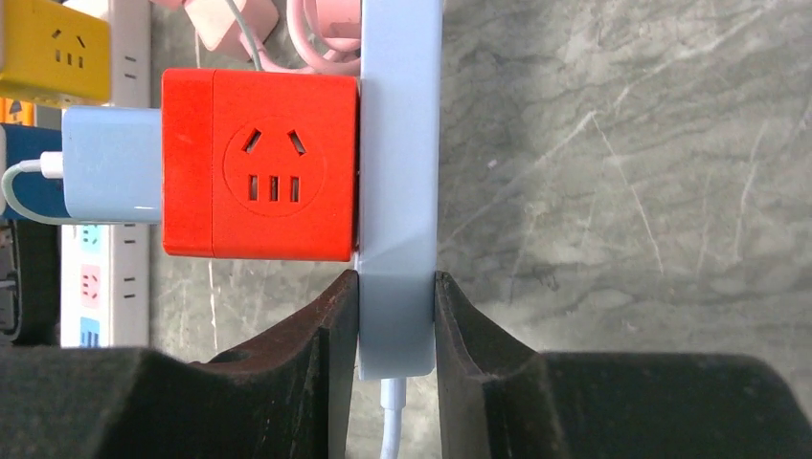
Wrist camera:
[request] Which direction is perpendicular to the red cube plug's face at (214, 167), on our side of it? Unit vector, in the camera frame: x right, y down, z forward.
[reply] (0.02, 0.14, -0.99)
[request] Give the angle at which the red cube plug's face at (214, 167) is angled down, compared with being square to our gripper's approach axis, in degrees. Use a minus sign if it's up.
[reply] -42
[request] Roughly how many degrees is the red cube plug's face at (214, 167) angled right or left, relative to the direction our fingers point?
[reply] 3 degrees right
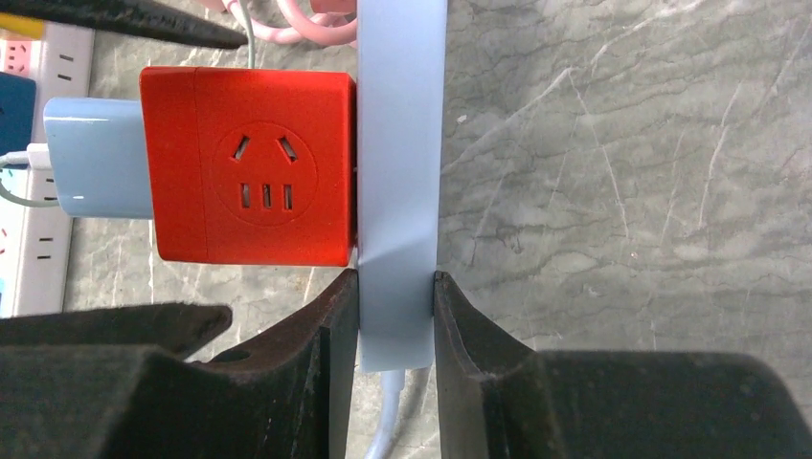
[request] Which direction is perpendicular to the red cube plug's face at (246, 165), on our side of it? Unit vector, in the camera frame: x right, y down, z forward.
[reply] (0.04, 0.26, -0.97)
